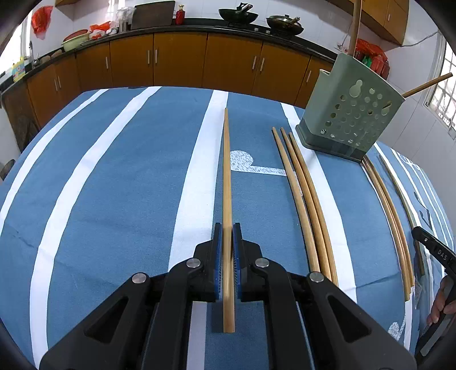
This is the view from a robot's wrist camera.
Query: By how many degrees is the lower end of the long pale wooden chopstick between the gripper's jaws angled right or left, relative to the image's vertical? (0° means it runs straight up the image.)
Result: Right by 1°.
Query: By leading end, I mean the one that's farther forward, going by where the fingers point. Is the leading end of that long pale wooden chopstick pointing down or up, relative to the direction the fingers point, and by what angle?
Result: Up by 35°.
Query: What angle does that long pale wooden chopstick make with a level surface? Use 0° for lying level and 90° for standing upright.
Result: 1°.
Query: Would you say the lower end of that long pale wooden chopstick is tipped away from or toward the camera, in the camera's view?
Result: Toward.
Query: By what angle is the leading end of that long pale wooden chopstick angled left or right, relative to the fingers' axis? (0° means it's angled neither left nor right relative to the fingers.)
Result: Left by 1°.
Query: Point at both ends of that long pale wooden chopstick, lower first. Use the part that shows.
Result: (x=229, y=333) and (x=225, y=108)
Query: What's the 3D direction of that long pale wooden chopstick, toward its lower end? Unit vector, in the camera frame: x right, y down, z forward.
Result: x=0.01, y=0.77, z=-0.64
